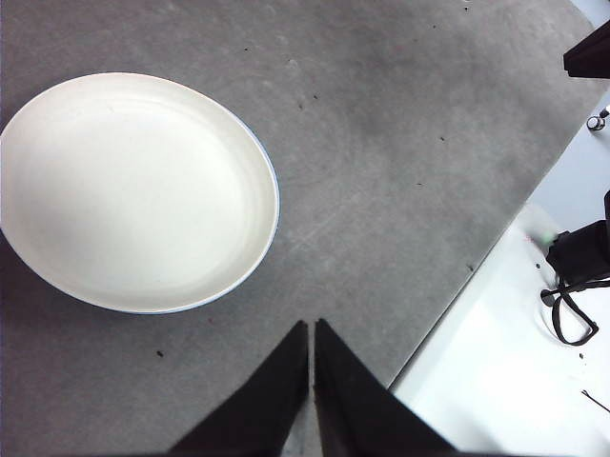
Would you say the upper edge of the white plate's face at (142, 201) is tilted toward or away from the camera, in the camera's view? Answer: Away.
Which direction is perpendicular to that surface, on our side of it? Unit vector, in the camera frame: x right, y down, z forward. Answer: [0.39, -0.35, -0.86]
